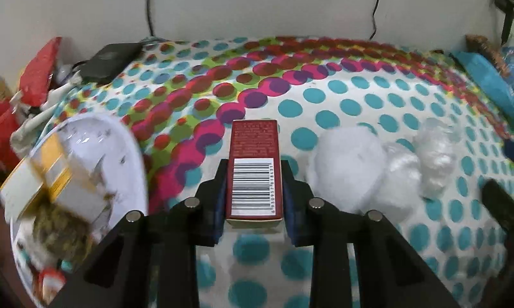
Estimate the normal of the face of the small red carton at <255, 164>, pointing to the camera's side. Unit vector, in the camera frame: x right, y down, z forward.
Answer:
(-0.03, -0.51, -0.86)
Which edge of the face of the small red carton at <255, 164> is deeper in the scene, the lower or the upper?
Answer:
The upper edge
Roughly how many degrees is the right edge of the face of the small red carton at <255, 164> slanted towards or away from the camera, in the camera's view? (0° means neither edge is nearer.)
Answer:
2° towards the camera
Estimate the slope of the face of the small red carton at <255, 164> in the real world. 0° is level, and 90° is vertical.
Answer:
1°
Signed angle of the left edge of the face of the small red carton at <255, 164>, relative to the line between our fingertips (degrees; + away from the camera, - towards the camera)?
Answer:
3
